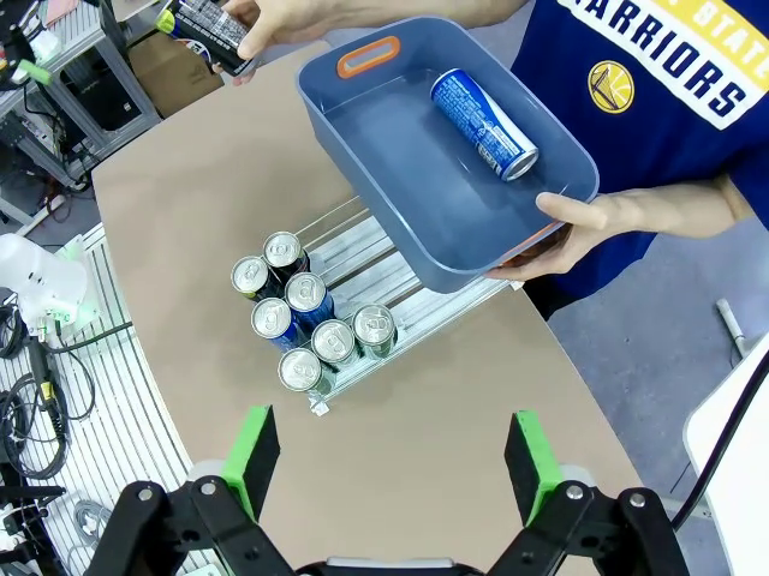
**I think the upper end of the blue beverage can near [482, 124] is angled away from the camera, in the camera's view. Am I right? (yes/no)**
Yes.

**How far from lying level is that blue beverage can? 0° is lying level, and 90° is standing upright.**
1 degree.

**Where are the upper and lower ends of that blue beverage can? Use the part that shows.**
[438, 77] and [525, 172]

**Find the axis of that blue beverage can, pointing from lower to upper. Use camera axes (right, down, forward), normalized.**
(-0.54, -0.80, 0.24)

